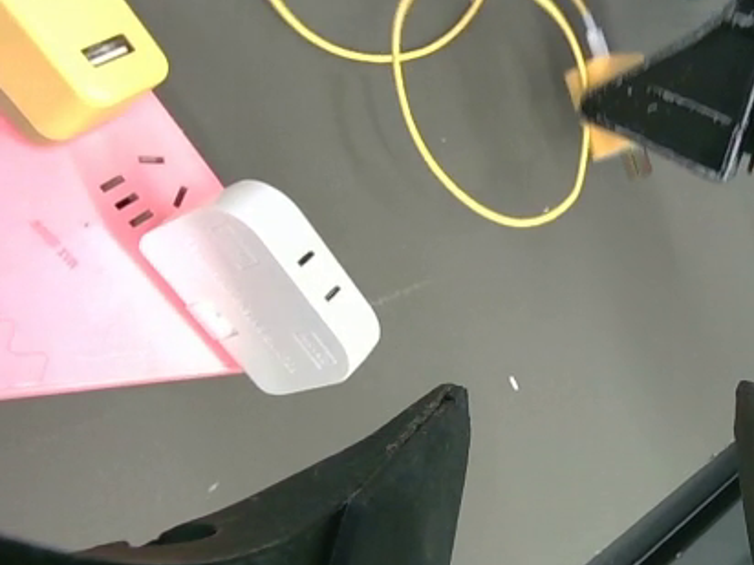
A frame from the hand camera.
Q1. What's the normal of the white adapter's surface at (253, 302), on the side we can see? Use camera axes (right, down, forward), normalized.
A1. x=-0.51, y=0.56, z=-0.65

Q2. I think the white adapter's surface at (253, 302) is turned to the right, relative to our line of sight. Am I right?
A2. no

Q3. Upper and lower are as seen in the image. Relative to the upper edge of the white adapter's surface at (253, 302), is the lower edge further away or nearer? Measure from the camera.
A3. further away

